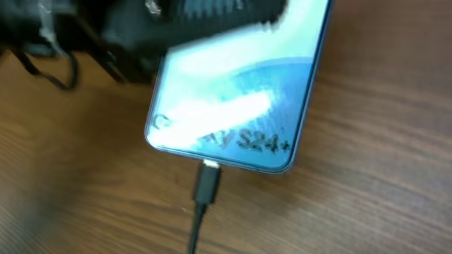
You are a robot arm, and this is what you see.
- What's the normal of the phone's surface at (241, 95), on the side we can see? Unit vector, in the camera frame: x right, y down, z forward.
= (-0.06, -0.22, -0.97)
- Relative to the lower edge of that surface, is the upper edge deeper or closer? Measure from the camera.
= Deeper.
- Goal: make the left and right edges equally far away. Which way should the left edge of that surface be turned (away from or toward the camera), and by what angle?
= Turn it toward the camera by 1 degree.
